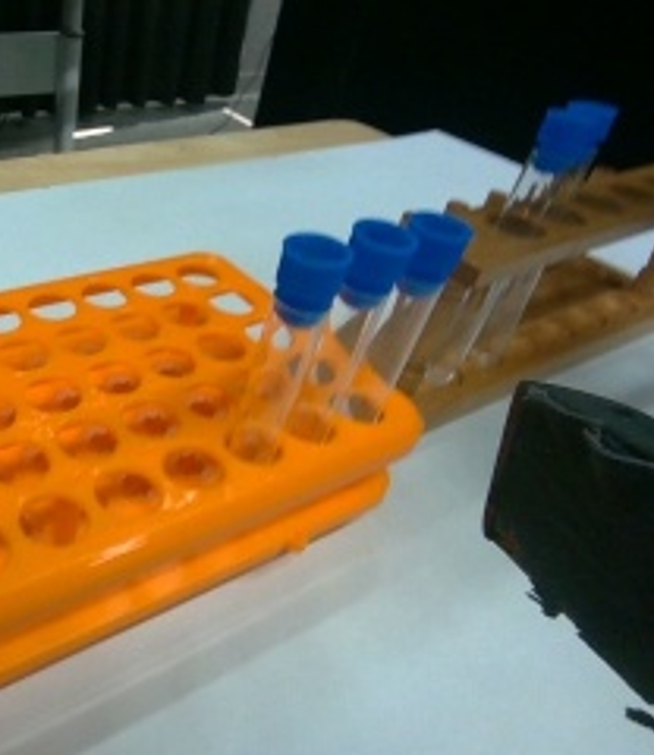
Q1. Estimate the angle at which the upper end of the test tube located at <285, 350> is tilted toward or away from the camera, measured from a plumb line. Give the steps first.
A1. Ends: upper <326, 236>; lower <245, 459>
Axis, lower to upper (right, down, forward): (0.29, -0.70, -0.66)
Up: (0.29, -0.77, -0.56)
Result: 7° toward the camera.

